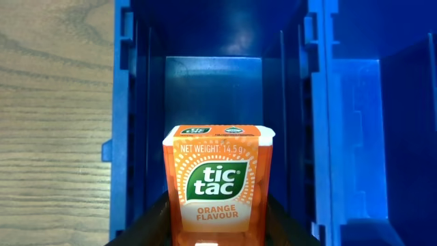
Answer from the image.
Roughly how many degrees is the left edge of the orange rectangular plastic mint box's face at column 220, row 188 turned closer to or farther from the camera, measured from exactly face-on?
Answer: closer by 2 degrees
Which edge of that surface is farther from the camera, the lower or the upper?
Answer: lower
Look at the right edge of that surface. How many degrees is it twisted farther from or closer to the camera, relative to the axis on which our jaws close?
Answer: farther by 4 degrees
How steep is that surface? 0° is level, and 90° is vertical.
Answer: 18 degrees
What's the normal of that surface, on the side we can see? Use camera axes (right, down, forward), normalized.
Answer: (0.02, 0.23, -0.97)
